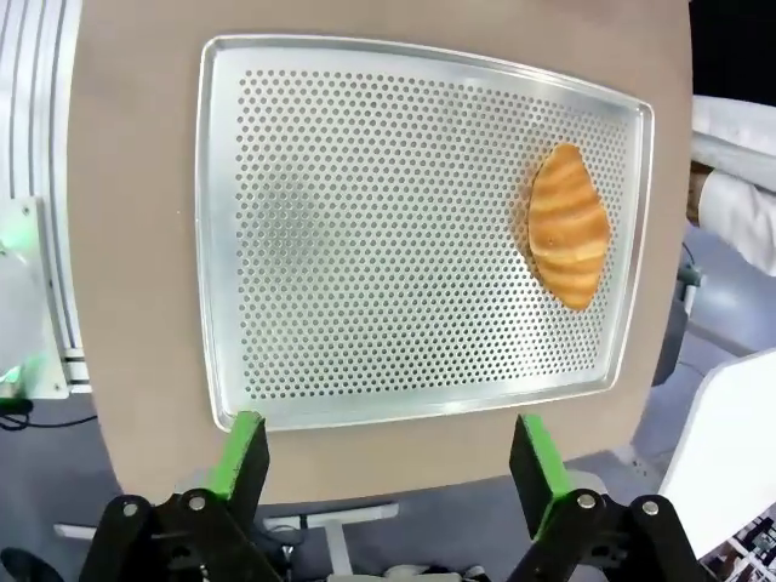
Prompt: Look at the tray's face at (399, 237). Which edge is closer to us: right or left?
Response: Left

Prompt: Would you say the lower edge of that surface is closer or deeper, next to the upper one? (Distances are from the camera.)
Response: Deeper

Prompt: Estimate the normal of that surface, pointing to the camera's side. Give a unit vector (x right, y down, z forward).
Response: [0.24, 0.27, -0.93]

